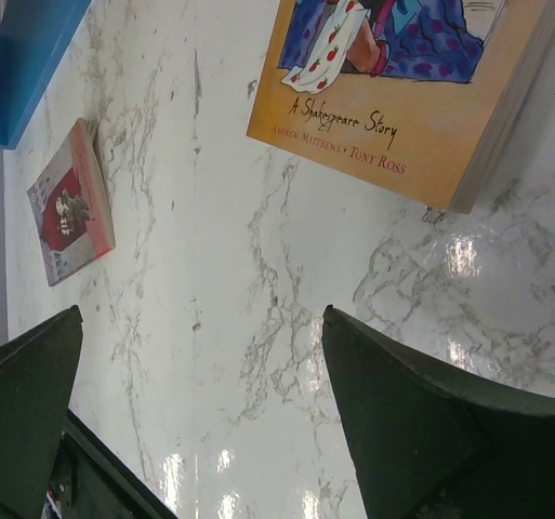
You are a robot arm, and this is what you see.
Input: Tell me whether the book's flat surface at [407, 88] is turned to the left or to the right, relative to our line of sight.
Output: Left
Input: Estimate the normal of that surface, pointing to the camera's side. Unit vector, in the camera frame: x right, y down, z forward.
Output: x=-0.78, y=-0.07, z=-0.62
